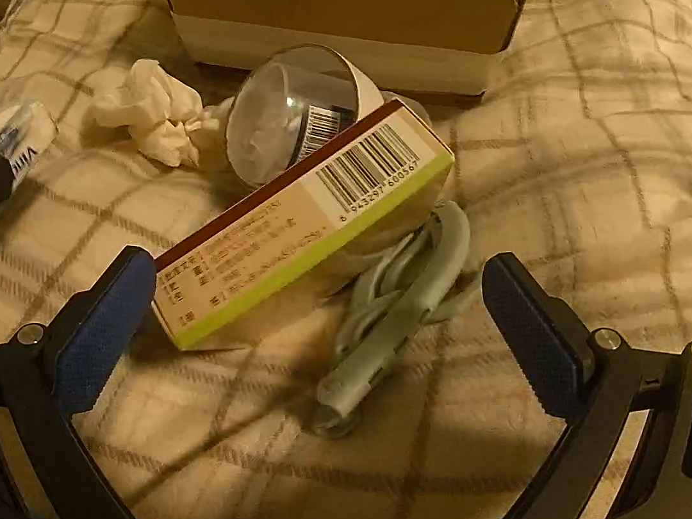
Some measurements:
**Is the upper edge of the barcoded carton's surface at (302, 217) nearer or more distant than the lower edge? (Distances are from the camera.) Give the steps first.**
Normal (right, down, forward): (-0.06, -0.24, -0.97)
Result: More distant

